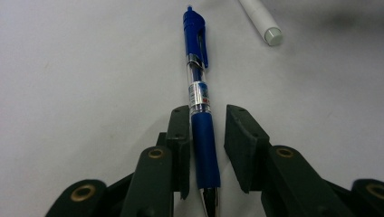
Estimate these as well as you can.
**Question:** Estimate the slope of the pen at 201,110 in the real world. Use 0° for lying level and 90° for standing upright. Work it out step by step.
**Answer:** Ends: lower 210,216; upper 191,5
Axis, upper to lower (right, down, forward): (0.06, 0.88, -0.47)
Up: (-0.02, -0.46, -0.89)
Result: 0 degrees

